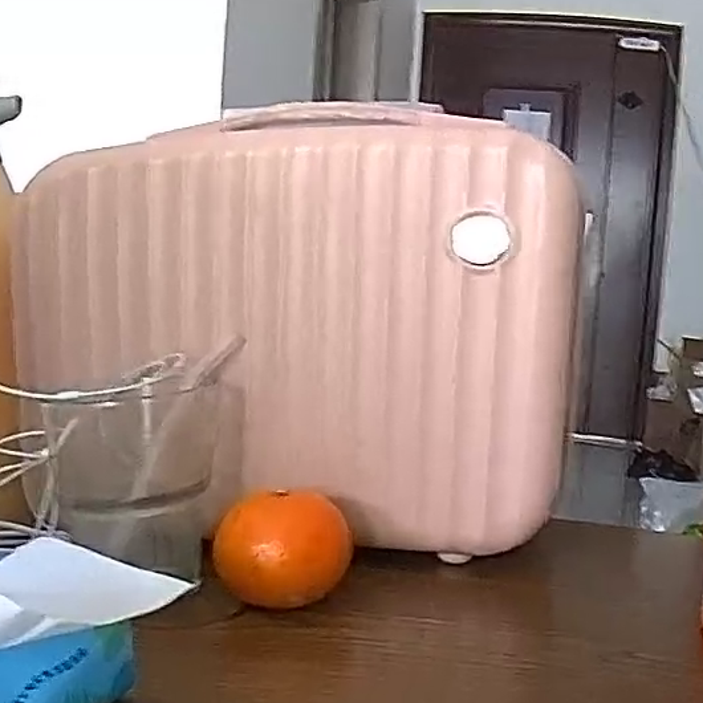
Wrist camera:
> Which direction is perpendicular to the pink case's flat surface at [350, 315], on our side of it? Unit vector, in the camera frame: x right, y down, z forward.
[-0.21, 0.12, -0.97]
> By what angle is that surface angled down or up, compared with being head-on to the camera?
5° down.
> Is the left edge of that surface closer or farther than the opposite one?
Farther.
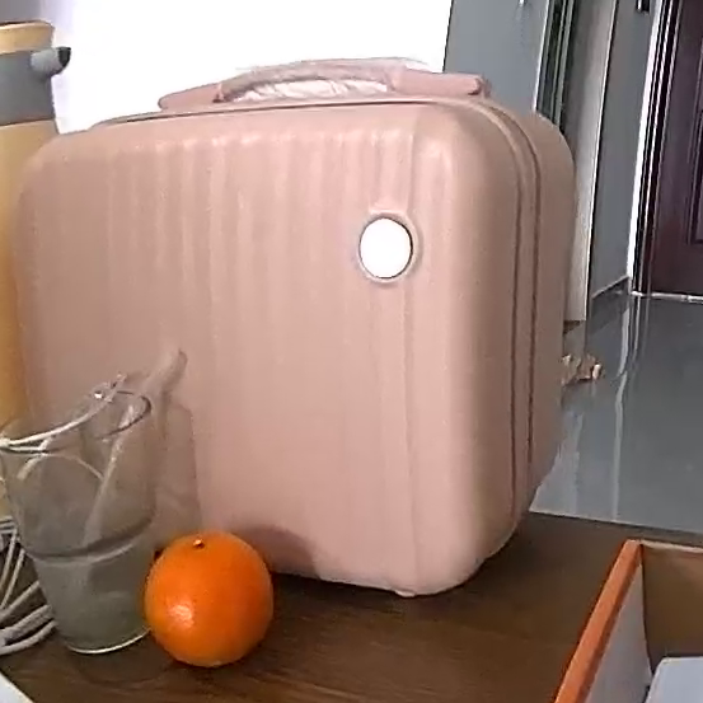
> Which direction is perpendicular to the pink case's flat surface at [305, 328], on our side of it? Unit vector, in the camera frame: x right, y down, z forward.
[-0.45, 0.27, -0.85]
